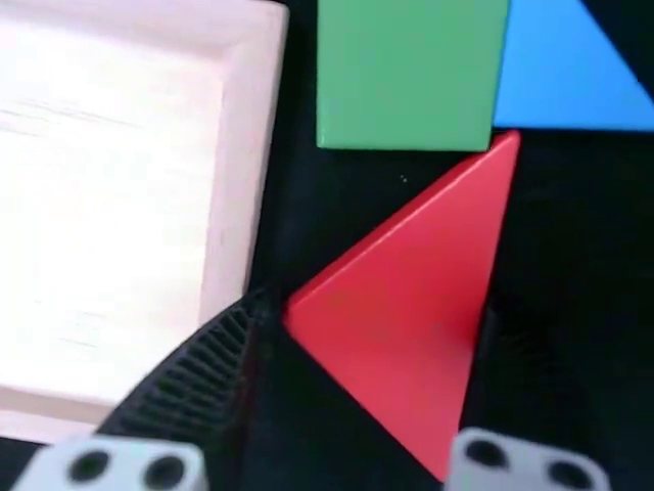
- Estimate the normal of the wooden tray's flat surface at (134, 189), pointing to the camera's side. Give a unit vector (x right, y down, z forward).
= [-0.05, 0.36, -0.93]
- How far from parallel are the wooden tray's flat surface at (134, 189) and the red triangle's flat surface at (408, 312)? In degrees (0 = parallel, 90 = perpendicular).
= 2 degrees
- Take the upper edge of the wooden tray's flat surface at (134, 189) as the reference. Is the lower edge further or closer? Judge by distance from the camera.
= further
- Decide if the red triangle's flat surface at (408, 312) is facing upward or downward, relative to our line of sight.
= down
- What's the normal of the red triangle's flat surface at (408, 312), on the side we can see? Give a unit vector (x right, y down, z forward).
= [-0.02, 0.34, -0.94]
